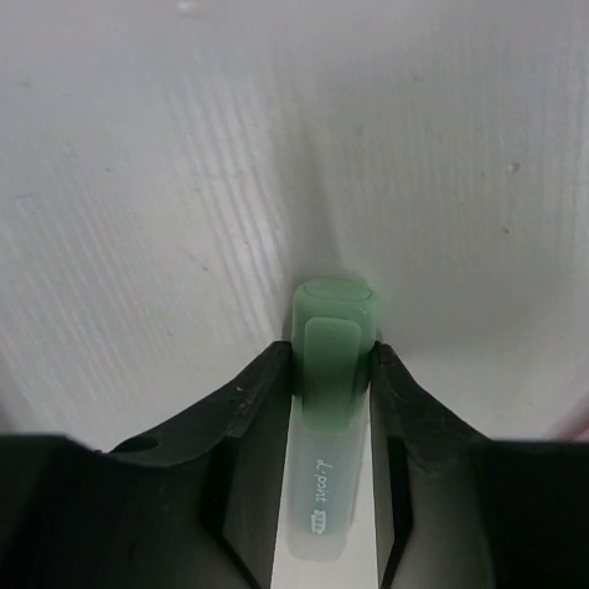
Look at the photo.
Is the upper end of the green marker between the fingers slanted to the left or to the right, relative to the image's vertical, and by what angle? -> right by 2°
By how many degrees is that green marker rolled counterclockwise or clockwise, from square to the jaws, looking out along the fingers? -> CW by 3°
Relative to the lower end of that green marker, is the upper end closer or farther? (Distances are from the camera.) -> closer
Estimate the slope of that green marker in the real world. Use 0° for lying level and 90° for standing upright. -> 0°
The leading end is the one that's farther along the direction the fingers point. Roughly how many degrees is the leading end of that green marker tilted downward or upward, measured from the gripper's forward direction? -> up by 68°
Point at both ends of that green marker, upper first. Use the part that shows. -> (x=334, y=279) and (x=322, y=561)
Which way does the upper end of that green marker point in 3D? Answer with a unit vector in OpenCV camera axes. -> [0.00, -0.89, -0.46]
